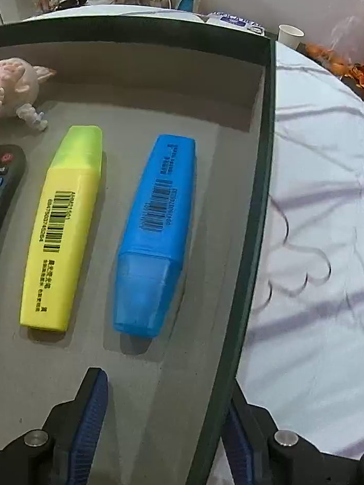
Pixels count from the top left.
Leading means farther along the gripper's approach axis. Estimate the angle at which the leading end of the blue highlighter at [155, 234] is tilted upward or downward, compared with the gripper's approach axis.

up by 58°

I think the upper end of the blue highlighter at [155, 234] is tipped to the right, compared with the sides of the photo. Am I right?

yes

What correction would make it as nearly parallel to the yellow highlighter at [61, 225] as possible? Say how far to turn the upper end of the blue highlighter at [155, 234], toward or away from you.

turn it toward me by 5°

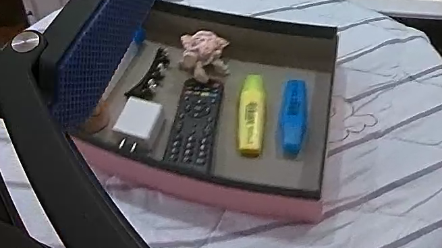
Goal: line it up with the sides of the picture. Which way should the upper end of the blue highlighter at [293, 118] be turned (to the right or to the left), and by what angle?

turn it left by 3°

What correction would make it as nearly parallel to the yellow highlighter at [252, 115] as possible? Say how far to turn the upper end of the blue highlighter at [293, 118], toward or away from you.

turn it toward me by 7°

